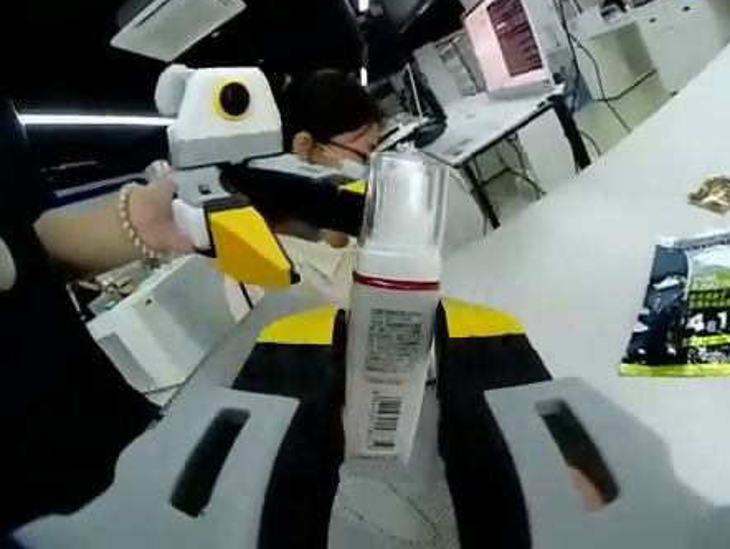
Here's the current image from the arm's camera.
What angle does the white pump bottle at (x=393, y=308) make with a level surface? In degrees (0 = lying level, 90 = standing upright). 55 degrees
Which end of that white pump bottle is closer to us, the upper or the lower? the upper end
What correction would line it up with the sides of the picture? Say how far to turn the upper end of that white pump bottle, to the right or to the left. turn it 6 degrees to the left
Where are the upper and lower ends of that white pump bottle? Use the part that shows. (x=408, y=149) and (x=375, y=464)
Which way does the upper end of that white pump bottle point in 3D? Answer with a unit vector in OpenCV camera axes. x=0.08, y=-0.95, z=-0.30
